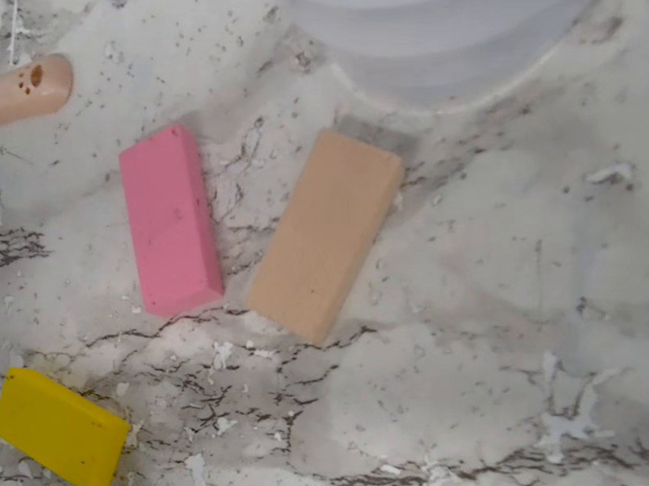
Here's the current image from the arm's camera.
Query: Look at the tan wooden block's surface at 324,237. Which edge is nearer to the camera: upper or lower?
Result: the lower edge
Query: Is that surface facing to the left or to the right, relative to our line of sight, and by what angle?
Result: to the left by 15 degrees
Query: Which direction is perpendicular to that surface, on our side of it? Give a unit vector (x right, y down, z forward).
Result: (-0.25, -0.29, -0.92)
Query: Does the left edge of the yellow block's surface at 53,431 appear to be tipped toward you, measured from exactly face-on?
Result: no
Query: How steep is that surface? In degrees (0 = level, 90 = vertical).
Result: 1 degree
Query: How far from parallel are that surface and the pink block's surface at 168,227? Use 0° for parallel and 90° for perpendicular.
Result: 2 degrees
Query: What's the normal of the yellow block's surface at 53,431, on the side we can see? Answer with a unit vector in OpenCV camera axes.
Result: (-0.23, -0.28, -0.93)
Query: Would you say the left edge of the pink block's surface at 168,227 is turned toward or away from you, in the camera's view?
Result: away from me
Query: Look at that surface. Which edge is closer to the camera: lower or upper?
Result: the lower edge
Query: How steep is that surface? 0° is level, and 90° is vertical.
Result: 2 degrees
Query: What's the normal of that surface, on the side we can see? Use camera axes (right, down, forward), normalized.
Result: (-0.21, -0.30, -0.93)
